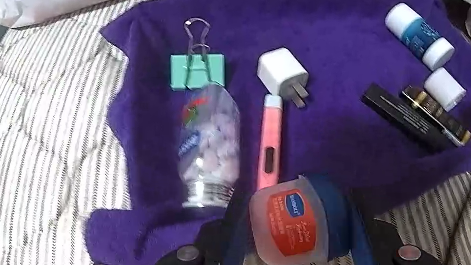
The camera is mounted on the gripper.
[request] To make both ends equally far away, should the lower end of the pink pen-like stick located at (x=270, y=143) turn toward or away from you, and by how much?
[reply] Turn it away from me by 32 deg.
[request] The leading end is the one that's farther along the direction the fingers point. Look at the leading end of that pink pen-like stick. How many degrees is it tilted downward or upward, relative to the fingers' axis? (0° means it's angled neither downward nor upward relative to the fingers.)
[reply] Up by 39 deg.
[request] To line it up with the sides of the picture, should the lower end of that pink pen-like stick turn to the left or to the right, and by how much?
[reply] Turn it right by 5 deg.
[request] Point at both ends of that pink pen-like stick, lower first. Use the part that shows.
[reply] (x=266, y=191) and (x=274, y=95)
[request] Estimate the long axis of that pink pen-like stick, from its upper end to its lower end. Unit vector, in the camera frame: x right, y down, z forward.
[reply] (-0.14, 0.83, -0.54)
